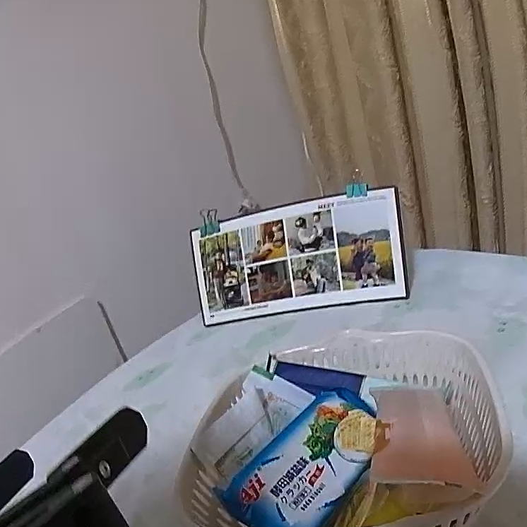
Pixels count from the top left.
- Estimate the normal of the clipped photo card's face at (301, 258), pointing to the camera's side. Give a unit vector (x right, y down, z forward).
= (-0.42, 0.02, -0.91)
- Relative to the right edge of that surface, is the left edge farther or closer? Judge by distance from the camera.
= Farther
